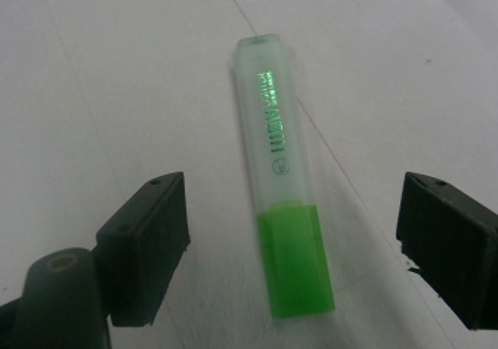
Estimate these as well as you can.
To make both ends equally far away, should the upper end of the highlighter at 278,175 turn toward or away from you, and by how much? Turn it 16° toward me
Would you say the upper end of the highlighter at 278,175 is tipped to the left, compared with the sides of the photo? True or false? True
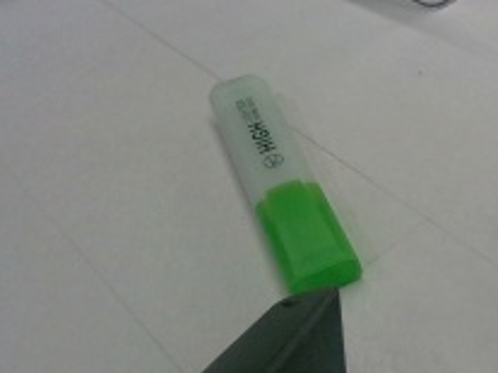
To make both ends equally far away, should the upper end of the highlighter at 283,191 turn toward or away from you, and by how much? Turn it 51° toward me
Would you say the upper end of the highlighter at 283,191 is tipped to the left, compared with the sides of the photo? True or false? True
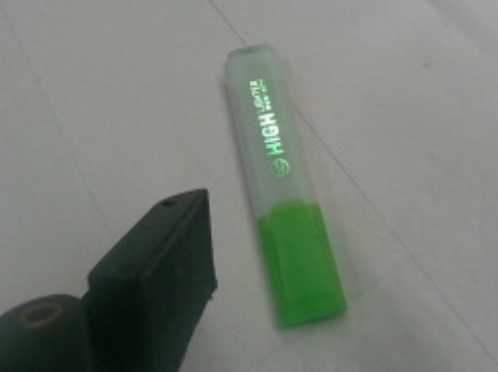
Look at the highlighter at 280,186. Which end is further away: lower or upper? Upper
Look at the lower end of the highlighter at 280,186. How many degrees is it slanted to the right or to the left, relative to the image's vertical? 15° right
